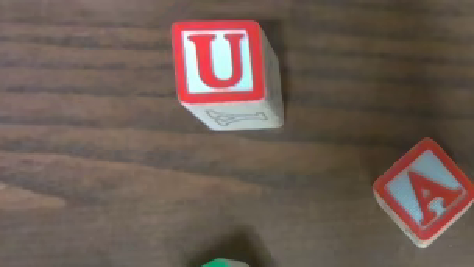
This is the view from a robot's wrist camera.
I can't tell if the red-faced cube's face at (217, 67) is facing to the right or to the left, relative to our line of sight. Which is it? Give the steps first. Normal (right, down, forward): (-0.28, -0.28, -0.92)
Result: left
